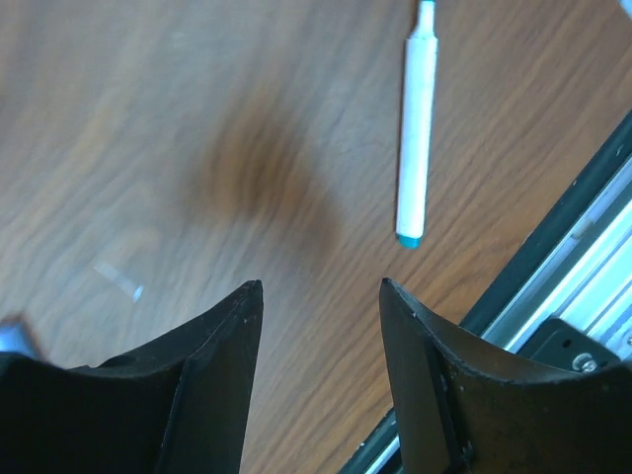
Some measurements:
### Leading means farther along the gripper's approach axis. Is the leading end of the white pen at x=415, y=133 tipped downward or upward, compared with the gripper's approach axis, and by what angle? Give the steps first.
Ends: upper x=424, y=0; lower x=407, y=247
Axis, lower to upper (right, down, forward): (-0.02, -0.94, -0.35)
Fingers: (0.01, -0.76, 0.65)
Result: up by 61 degrees

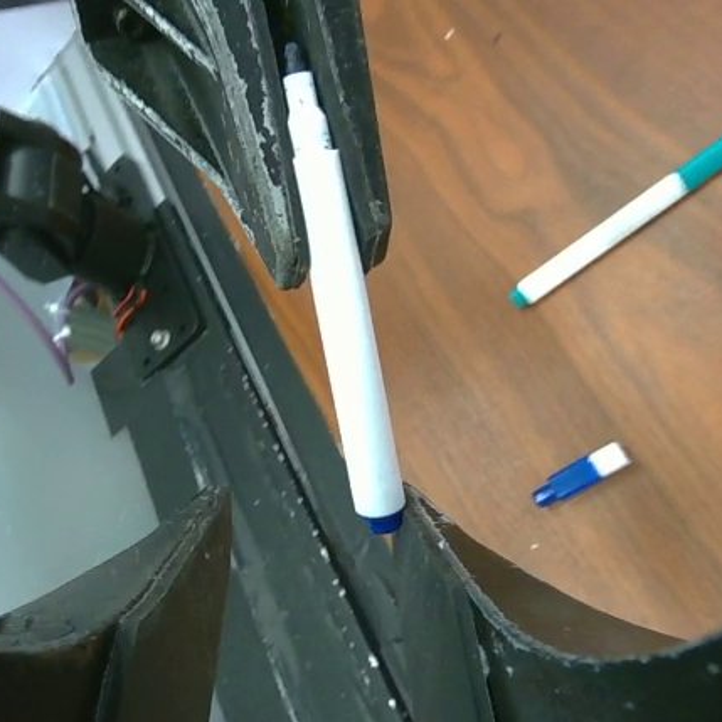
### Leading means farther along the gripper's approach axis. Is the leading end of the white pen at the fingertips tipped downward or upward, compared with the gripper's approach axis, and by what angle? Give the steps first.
Ends: upper x=295, y=43; lower x=384, y=533
Axis, lower to upper (right, down, forward): (-0.17, -0.96, -0.23)
Fingers: (-0.04, -0.72, 0.70)
Result: up by 57 degrees

